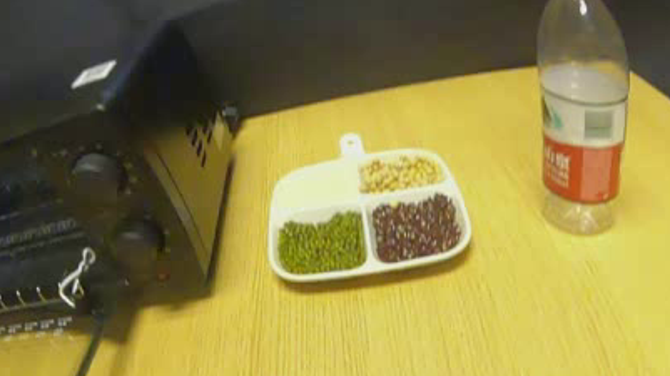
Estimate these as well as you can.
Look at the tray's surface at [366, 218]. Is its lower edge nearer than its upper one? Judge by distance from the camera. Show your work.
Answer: Normal (right, down, forward): x=-0.25, y=-0.78, z=-0.57
Result: yes
